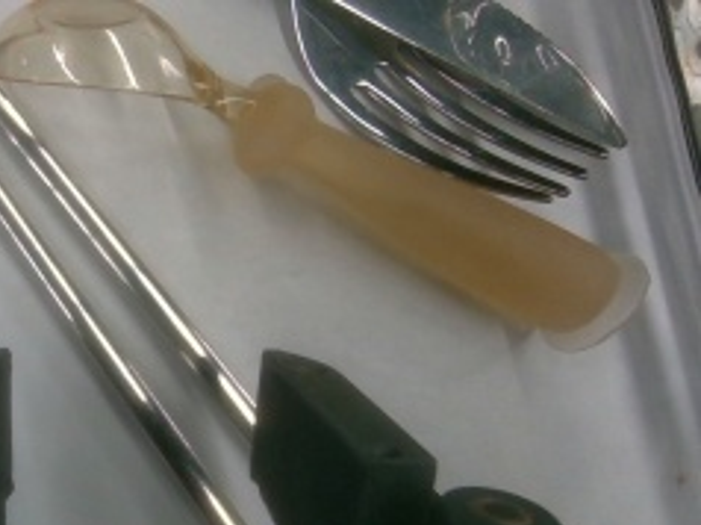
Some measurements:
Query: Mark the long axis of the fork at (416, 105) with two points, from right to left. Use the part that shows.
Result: (564, 196) and (280, 22)
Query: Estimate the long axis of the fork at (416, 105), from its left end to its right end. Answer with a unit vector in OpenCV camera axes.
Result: x=0.80, y=0.52, z=0.31
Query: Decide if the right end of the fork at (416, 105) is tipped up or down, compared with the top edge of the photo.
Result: Down
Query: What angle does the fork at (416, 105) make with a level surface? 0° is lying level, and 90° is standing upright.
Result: 2 degrees
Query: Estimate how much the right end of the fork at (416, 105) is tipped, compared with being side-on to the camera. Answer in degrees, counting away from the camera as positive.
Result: 16
